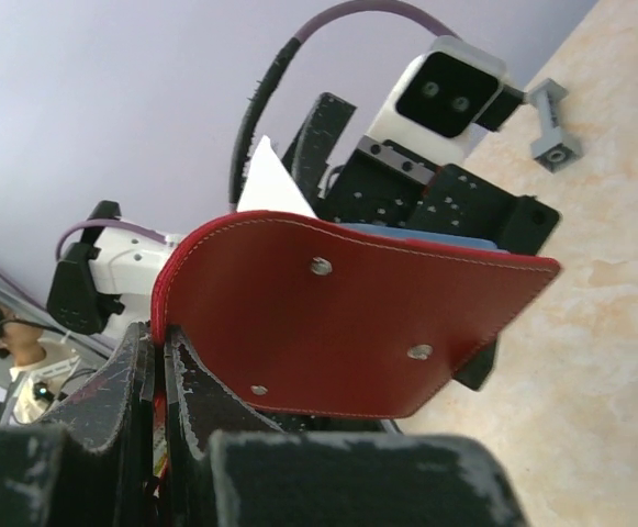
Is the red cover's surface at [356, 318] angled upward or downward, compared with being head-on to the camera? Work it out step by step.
Normal (right, down, forward): x=0.26, y=0.62, z=-0.74
Result: Down
